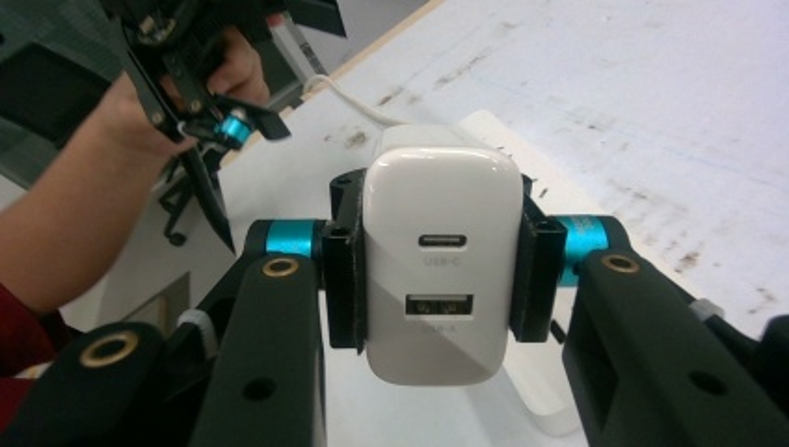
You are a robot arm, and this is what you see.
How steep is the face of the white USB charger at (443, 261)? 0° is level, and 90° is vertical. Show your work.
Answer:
Normal (right, down, forward): x=-0.03, y=0.28, z=-0.96
Up: x=-0.45, y=-0.61, z=-0.65
Result: 62 degrees
